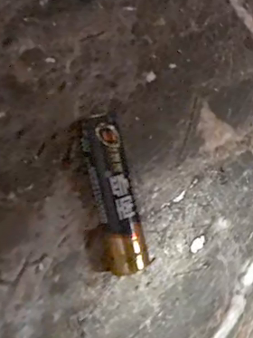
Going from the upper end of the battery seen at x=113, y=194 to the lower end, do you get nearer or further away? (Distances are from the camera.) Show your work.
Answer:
Ends: lower x=131, y=274; upper x=96, y=114
Axis, upper to lower (right, down, forward): x=0.21, y=0.97, z=0.15
Result: further away
